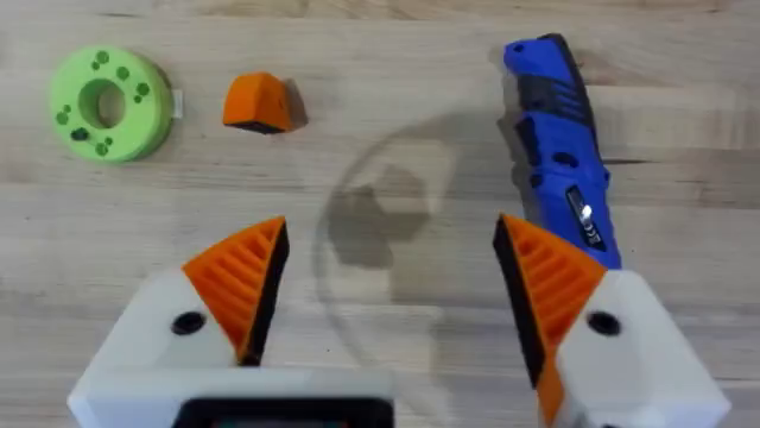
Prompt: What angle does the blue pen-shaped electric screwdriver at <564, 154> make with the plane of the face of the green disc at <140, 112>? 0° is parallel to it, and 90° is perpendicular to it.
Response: 4 deg.

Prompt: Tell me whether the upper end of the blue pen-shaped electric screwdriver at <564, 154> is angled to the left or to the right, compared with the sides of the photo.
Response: Left.

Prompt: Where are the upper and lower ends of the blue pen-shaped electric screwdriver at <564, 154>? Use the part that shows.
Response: <535, 34> and <592, 272>

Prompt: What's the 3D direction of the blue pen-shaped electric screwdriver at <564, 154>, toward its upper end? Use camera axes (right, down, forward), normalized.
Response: x=-0.24, y=-0.97, z=-0.02

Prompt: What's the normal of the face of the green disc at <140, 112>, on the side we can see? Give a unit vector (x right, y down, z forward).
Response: x=-0.07, y=0.11, z=-0.99

